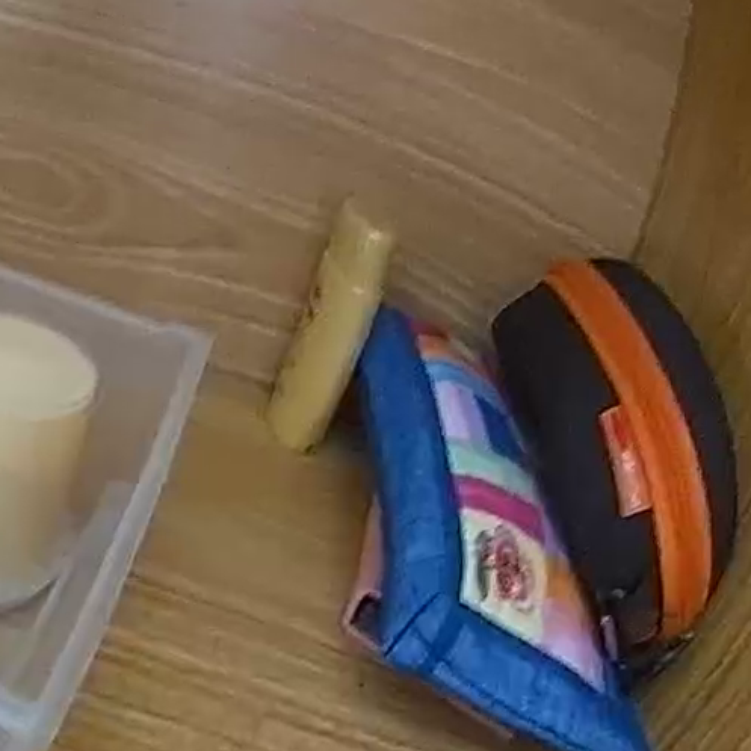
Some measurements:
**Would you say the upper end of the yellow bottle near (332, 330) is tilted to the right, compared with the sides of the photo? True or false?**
true

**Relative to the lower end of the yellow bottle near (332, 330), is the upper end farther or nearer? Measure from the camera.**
nearer

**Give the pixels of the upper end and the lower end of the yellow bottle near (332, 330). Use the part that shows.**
(372, 211) and (284, 446)

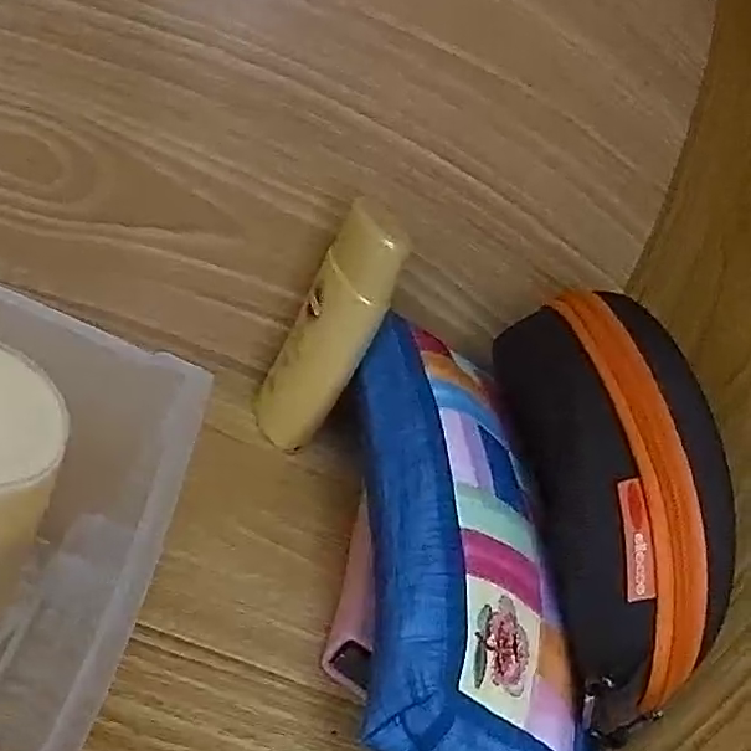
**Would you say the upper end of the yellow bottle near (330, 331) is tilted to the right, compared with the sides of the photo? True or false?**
true

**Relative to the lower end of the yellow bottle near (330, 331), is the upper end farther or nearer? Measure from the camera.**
nearer

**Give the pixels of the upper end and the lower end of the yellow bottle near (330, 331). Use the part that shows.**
(384, 215) and (268, 443)

